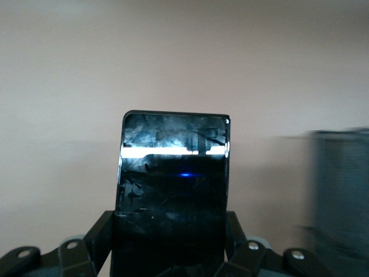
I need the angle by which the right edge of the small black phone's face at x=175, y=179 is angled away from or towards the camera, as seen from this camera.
4 degrees towards the camera

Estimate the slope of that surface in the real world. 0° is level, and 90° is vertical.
10 degrees

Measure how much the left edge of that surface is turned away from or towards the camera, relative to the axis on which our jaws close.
1 degree away from the camera

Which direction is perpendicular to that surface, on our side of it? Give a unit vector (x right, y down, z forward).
(-0.03, -0.09, -1.00)

